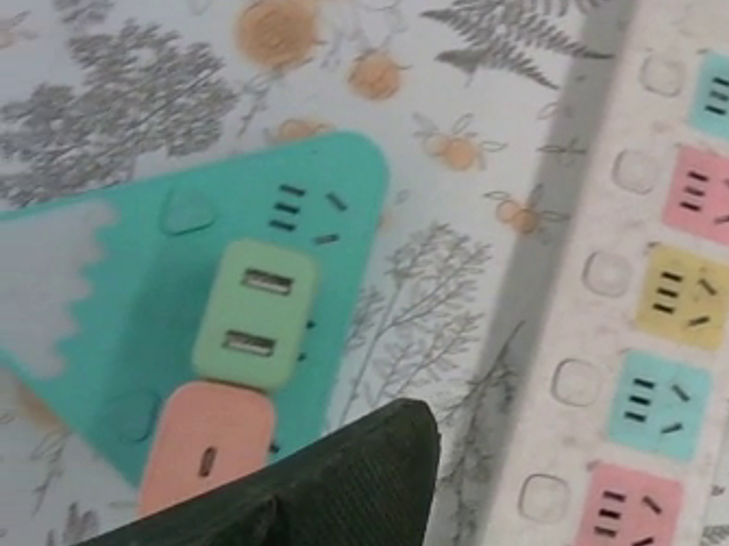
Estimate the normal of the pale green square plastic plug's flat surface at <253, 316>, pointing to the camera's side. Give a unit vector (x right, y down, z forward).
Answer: (0.08, -0.17, -0.98)
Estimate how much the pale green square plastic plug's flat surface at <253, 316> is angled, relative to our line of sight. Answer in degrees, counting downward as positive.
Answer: -7
